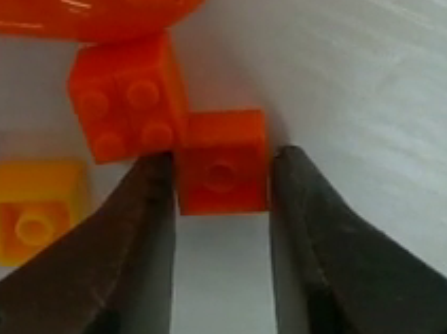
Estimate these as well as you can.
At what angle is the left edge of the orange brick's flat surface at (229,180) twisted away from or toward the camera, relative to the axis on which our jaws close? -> 2 deg toward the camera
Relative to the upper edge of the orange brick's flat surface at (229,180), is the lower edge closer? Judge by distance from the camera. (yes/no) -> no
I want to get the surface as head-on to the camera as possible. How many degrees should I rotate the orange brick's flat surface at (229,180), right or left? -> turn it 3 deg left
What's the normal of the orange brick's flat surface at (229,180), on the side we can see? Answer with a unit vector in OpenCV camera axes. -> [0.03, 0.58, -0.81]
